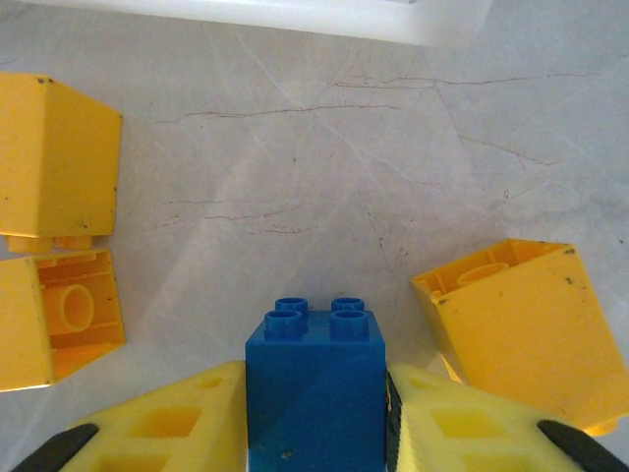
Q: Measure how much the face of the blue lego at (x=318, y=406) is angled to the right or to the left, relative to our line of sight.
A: left by 4 degrees
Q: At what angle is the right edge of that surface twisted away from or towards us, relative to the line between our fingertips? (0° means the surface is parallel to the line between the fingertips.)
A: towards by 4 degrees
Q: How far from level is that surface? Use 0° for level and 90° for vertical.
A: 2 degrees
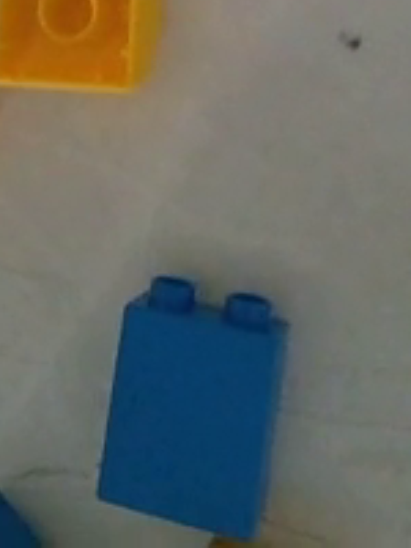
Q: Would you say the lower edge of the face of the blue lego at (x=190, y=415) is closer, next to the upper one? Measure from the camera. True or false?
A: false
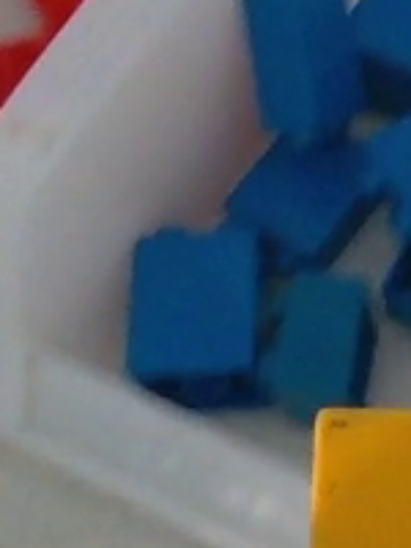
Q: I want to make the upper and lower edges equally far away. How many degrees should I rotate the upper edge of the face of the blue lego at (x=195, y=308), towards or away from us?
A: turn it towards us by 26 degrees
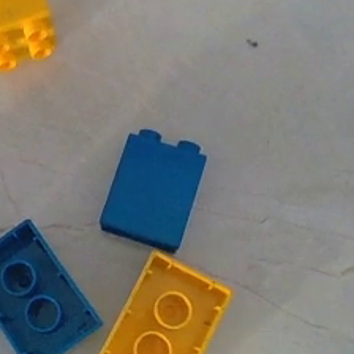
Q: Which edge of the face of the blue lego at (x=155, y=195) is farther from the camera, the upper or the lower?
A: upper
